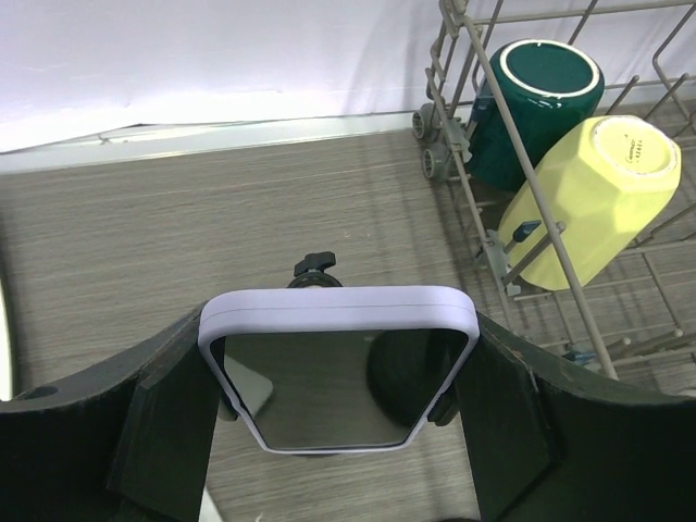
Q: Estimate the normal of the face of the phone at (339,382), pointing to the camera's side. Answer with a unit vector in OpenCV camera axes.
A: x=0.03, y=0.78, z=-0.63
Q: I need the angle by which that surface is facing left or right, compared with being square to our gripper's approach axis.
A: right by 1°
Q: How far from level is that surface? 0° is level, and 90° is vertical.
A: 74°
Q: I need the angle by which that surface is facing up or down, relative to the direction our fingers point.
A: down by 1°
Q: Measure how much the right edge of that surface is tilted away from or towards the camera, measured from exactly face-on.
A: away by 3°
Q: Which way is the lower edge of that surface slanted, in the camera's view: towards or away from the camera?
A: away
